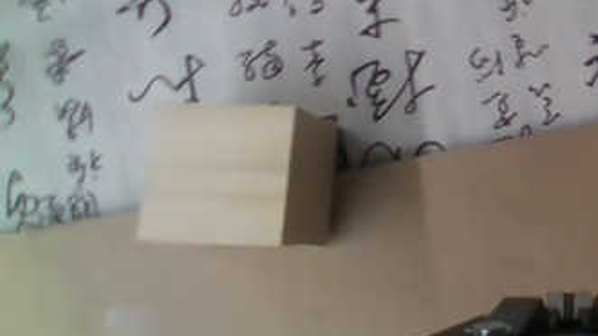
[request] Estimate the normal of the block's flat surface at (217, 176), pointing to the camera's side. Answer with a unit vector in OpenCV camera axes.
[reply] (-0.34, -0.08, -0.94)
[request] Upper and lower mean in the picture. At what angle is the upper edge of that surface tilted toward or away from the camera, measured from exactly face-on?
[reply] Away by 5°.
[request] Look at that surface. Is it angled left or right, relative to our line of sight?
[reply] Left.
